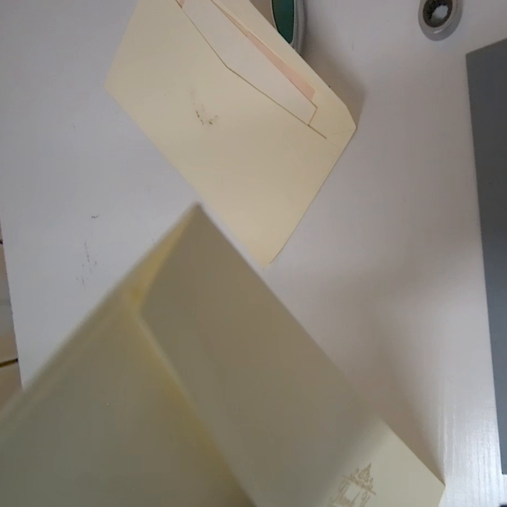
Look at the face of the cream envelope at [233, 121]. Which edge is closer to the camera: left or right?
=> the right edge
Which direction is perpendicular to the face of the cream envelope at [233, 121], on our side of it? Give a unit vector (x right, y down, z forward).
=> (-0.66, -0.04, -0.75)
